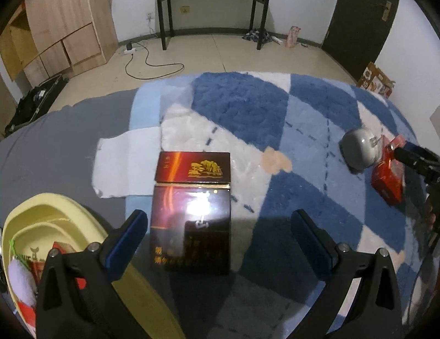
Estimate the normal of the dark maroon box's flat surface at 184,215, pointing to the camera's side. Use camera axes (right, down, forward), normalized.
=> x=0.01, y=-0.33, z=-0.94
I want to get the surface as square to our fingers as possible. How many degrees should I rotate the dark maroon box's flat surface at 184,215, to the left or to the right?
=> Turn it right by 2°
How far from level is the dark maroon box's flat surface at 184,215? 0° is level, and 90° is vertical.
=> 3°
